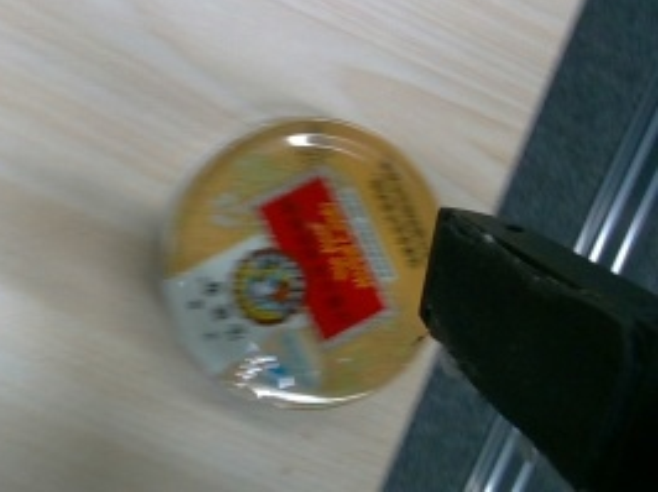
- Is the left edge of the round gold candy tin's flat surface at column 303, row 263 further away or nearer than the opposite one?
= Nearer.
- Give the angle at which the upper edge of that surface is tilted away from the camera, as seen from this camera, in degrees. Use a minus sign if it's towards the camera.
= -7
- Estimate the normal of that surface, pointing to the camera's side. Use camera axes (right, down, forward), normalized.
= [0.41, 0.08, -0.91]
